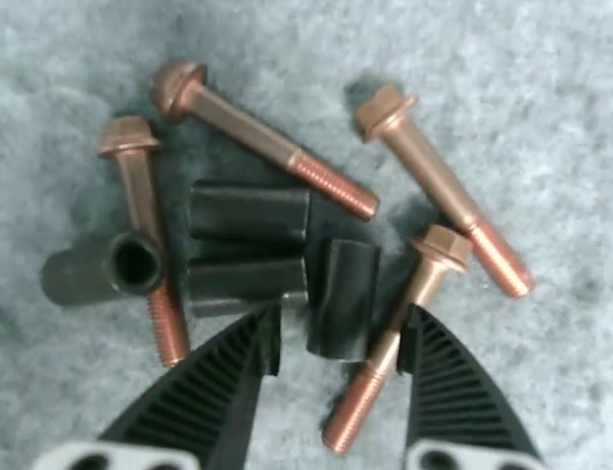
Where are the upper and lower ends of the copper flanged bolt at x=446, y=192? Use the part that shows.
x=370, y=97 and x=527, y=293

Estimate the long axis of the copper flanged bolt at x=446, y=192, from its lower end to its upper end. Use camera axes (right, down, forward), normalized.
x=-0.64, y=-0.77, z=-0.06

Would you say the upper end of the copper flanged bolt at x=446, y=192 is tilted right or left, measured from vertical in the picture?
Left

